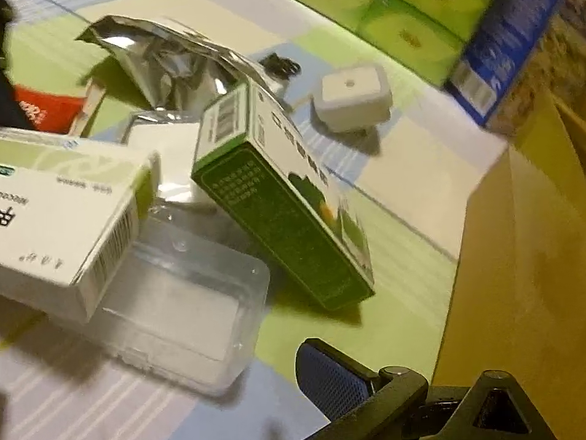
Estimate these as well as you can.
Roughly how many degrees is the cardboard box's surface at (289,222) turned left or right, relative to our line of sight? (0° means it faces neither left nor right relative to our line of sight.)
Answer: Right by 6 degrees.
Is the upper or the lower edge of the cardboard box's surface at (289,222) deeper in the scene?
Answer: The lower edge.
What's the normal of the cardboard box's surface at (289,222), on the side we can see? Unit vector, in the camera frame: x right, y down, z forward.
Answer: x=0.09, y=0.66, z=-0.75
